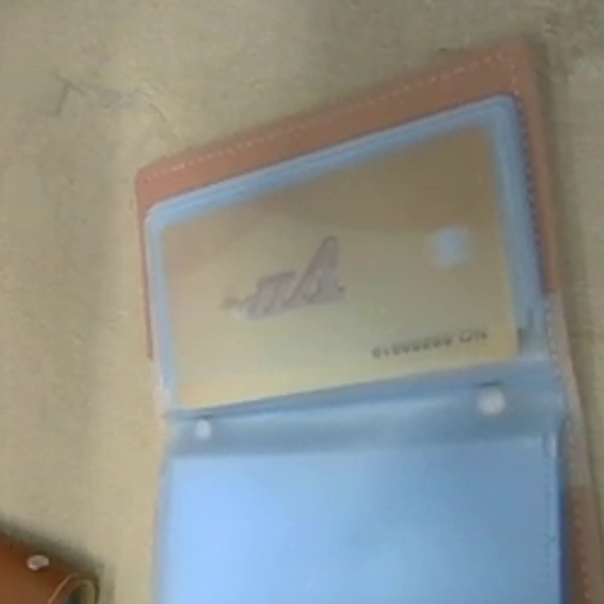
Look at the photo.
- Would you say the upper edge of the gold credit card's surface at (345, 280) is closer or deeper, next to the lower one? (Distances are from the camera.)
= Deeper
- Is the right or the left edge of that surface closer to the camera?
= The right edge
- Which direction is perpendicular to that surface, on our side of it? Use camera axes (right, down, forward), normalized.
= x=-0.48, y=-0.13, z=-0.87
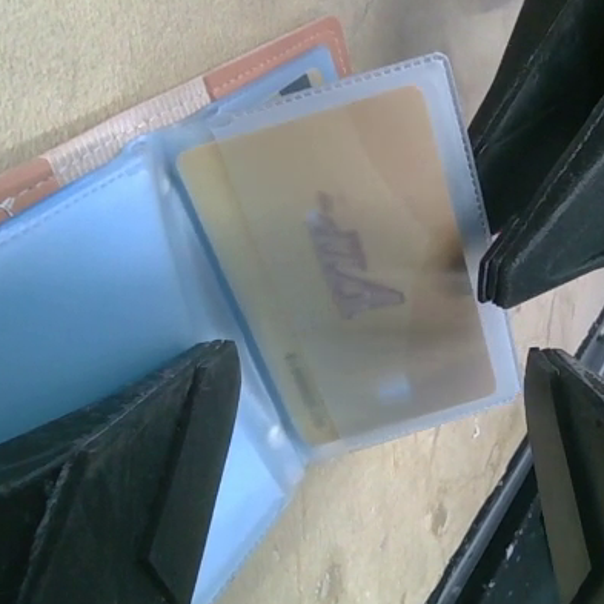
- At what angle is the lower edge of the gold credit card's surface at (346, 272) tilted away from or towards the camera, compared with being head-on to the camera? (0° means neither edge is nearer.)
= Away from the camera by 24 deg
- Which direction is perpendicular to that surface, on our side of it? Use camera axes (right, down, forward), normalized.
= x=-0.05, y=0.45, z=-0.89
